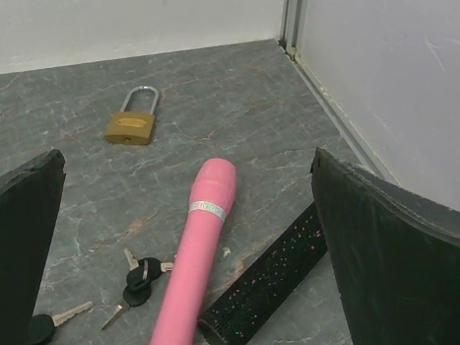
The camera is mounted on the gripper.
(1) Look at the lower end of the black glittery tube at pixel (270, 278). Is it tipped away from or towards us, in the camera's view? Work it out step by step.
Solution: Ends: lower (208, 341); upper (329, 218)
Axis, upper to lower (right, down, forward): (-0.68, 0.53, -0.50)
Result: Towards.
